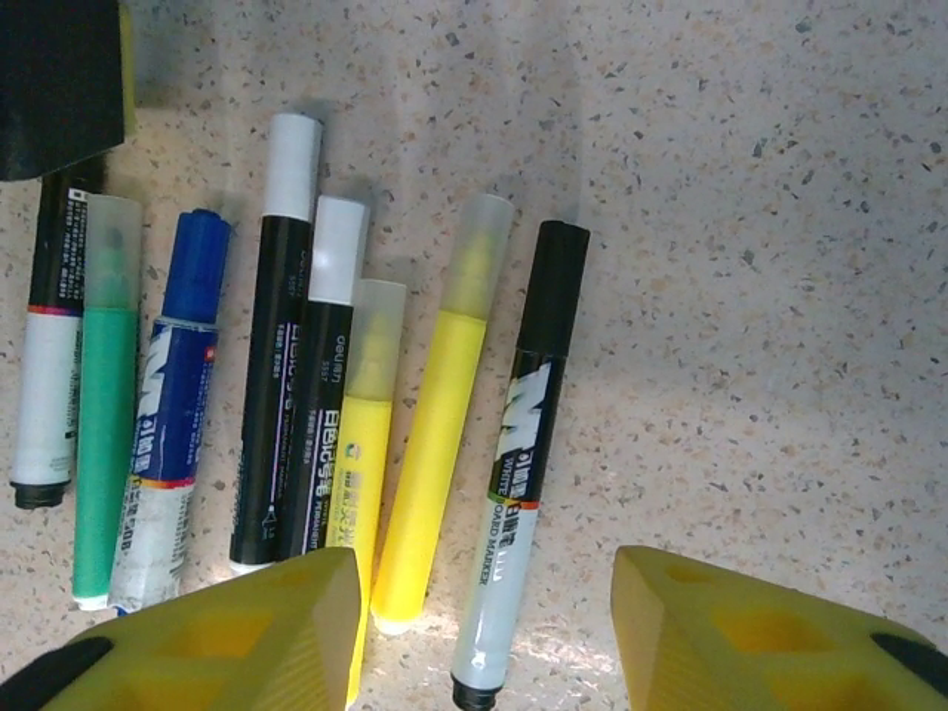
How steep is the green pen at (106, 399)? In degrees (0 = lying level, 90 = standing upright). 2 deg.
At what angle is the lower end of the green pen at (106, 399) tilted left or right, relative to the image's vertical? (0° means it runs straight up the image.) Left by 4 deg.
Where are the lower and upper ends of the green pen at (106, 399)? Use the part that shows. (91, 610) and (121, 199)
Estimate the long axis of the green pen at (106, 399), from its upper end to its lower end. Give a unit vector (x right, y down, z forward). x=-0.08, y=1.00, z=0.00
